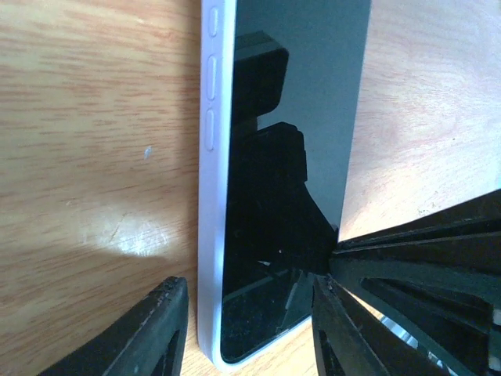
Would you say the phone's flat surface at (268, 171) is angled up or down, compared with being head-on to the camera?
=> down
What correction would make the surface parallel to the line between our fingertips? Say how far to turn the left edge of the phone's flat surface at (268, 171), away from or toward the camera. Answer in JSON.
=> {"turn": "away", "degrees": 44}
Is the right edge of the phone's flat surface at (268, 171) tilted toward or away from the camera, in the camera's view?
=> away
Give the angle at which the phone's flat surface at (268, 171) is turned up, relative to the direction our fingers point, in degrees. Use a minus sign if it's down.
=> 11
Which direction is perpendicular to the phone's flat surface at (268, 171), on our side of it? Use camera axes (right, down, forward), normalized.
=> (0.69, 0.19, -0.70)
